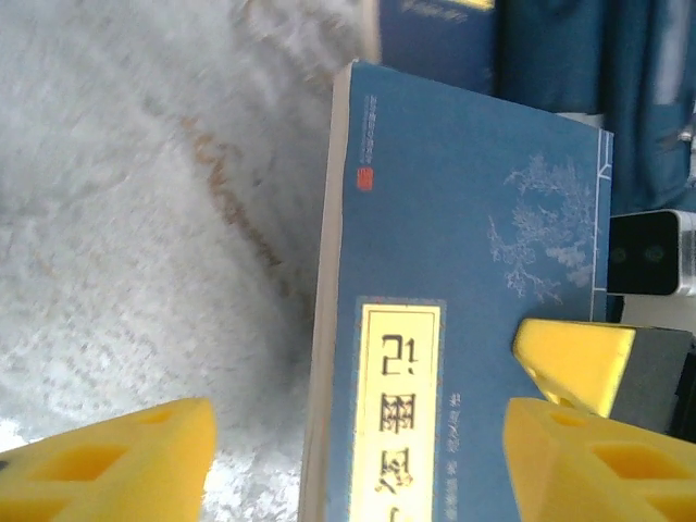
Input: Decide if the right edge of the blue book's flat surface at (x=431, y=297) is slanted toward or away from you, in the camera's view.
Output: Away.
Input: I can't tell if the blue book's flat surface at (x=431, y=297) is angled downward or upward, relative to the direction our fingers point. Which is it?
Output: Up.
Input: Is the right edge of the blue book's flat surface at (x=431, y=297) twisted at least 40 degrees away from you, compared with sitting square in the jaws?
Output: No.
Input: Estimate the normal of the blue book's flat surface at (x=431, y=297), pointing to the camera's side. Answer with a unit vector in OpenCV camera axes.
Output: x=0.37, y=-0.01, z=-0.93
